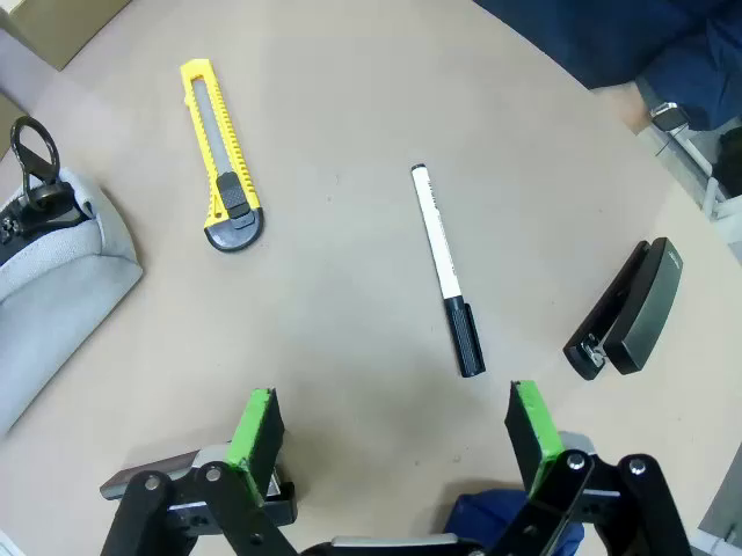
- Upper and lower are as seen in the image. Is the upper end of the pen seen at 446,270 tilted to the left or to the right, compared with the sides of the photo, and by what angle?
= 15° left
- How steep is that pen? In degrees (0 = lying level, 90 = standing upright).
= 3°
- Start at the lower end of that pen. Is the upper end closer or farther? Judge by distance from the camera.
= farther
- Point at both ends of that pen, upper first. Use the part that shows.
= 415,165 and 473,376
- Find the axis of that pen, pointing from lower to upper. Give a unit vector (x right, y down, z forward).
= x=-0.24, y=-0.96, z=0.16
